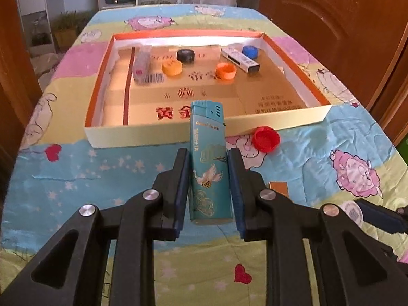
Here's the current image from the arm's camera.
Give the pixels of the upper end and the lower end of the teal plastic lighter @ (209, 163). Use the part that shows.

(207, 100) and (211, 224)

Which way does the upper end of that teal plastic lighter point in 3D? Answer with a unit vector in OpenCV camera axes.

x=-0.02, y=-0.92, z=0.38

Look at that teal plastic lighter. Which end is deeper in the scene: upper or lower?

Upper.

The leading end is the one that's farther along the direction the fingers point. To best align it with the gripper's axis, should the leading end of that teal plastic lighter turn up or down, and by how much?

Turn it down by 38°.

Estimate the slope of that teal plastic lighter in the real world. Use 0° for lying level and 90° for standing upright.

11°.

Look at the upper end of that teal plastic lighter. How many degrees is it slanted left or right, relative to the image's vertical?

Left by 2°.

